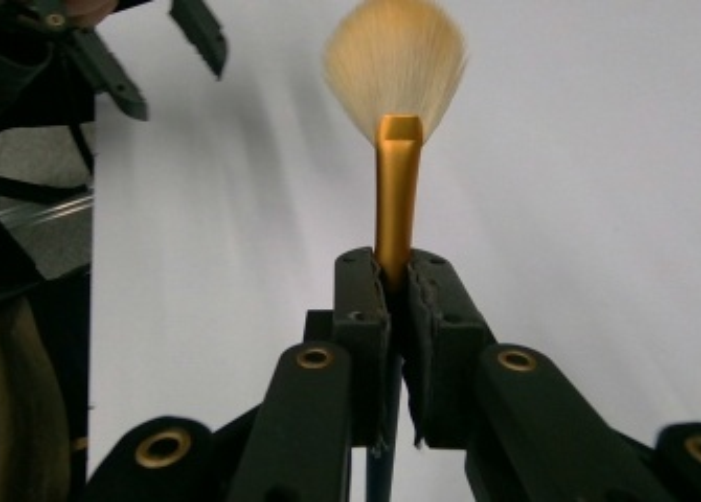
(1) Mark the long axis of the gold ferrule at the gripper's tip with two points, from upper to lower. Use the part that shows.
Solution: [400, 115] and [390, 291]
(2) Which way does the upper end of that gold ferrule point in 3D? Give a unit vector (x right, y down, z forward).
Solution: (0.01, -0.91, -0.40)
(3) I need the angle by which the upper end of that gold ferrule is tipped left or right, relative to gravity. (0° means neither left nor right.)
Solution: 12 degrees right
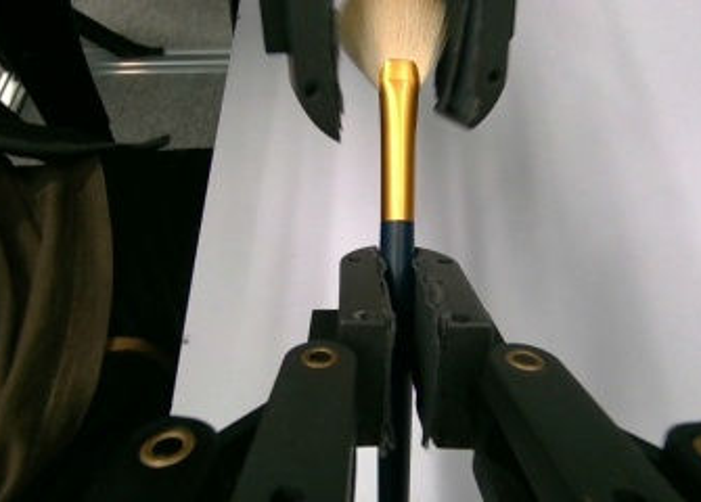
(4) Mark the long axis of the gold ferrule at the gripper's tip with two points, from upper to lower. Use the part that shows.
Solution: [398, 61] and [398, 220]
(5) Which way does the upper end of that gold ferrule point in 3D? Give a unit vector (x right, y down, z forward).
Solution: (-0.02, -0.97, -0.24)
